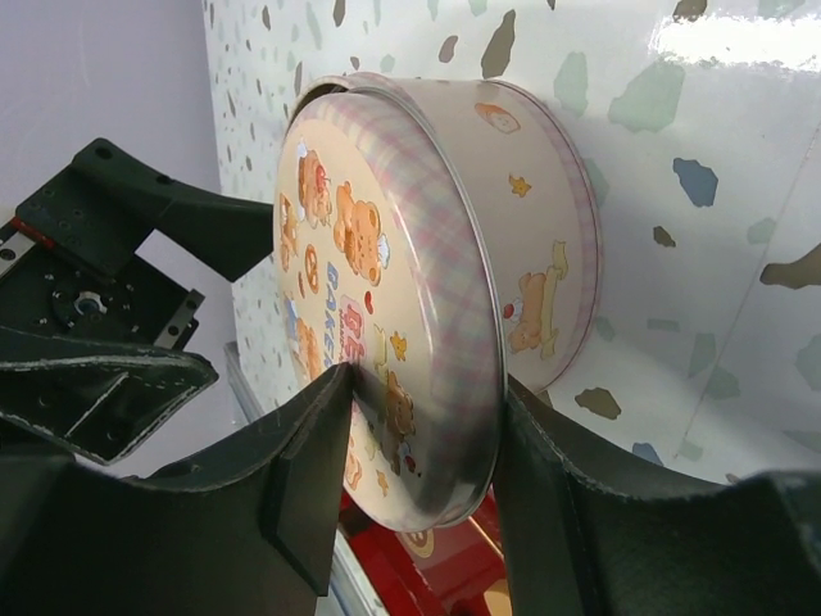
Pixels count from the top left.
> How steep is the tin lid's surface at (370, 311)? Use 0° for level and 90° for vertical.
1°
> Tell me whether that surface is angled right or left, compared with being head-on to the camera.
left
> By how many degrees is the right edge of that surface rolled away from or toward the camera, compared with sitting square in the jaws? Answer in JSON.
{"direction": "toward", "degrees": 56}
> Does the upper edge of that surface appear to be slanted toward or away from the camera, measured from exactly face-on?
toward
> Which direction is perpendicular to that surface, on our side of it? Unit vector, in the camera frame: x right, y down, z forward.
x=-0.84, y=0.19, z=-0.50
